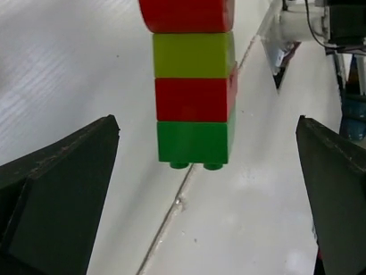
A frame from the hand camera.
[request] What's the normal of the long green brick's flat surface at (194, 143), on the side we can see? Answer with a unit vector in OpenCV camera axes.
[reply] [-0.24, 0.37, -0.90]
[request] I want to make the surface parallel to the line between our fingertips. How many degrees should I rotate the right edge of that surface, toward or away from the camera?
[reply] Turn it away from the camera by 8 degrees
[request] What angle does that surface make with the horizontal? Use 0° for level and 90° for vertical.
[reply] 70 degrees
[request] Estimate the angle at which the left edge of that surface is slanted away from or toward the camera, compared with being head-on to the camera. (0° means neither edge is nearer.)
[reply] Away from the camera by 13 degrees
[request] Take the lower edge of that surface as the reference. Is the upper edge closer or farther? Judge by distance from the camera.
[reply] Closer
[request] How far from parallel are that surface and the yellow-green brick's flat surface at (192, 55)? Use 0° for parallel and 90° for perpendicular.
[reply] 2 degrees
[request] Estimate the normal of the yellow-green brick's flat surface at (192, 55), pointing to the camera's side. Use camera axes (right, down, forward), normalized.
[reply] [-0.22, 0.35, -0.91]
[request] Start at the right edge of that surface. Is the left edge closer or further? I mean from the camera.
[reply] Further
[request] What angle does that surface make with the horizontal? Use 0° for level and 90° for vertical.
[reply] 69 degrees
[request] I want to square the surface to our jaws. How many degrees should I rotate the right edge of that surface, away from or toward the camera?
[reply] Turn it away from the camera by 7 degrees
